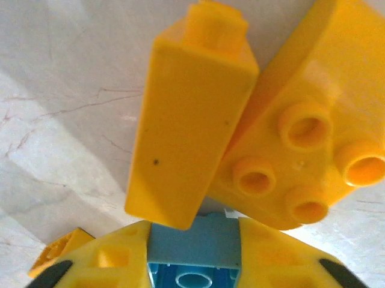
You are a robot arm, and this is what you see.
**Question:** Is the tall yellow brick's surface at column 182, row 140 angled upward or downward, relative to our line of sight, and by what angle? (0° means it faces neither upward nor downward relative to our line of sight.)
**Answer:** Downward by 33°.

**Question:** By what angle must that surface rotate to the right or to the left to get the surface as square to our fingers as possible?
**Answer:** Turn it to the right by 7°.

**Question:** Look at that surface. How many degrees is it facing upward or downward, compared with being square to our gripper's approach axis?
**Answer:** Downward by 8°.

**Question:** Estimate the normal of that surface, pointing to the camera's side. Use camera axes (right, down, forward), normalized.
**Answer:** [-0.12, 0.55, -0.82]

